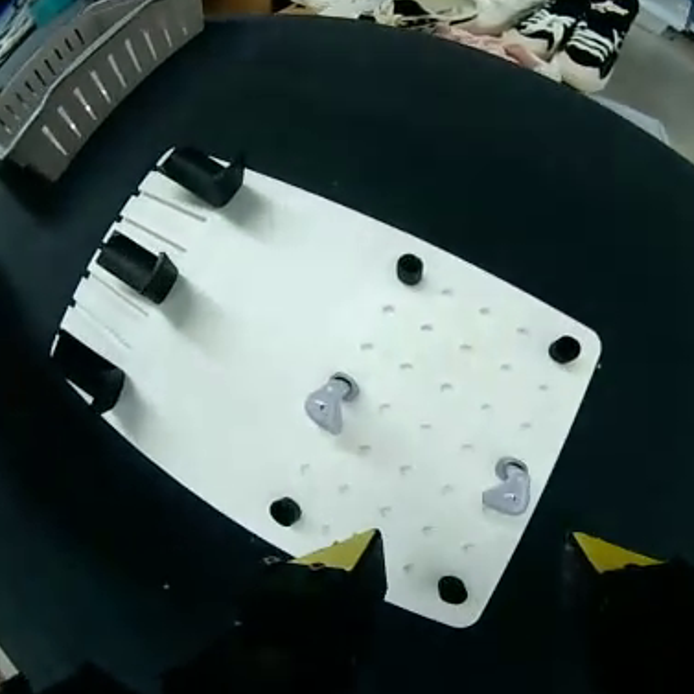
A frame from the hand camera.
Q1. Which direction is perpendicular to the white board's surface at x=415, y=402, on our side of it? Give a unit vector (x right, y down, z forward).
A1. (-0.15, -0.23, -0.96)

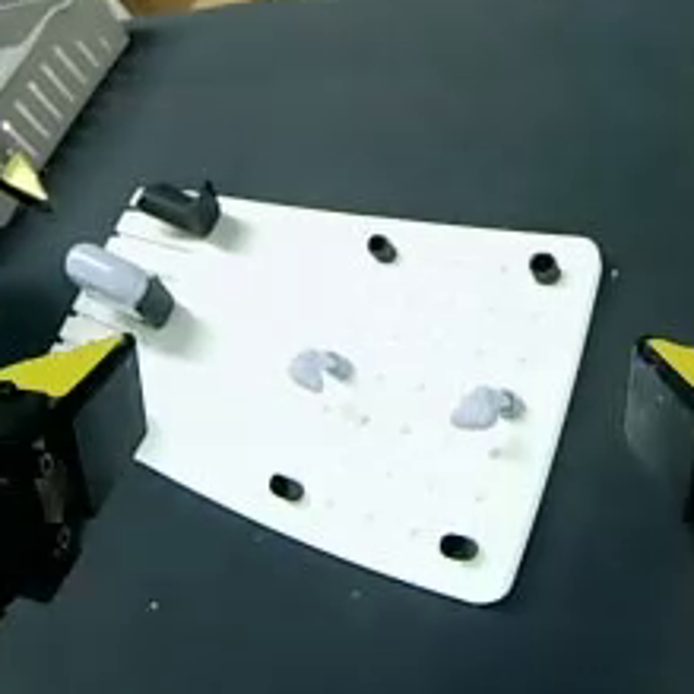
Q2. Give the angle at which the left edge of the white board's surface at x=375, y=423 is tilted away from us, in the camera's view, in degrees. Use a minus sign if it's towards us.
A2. 25

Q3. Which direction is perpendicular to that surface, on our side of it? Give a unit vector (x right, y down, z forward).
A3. (-0.44, -0.36, -0.83)

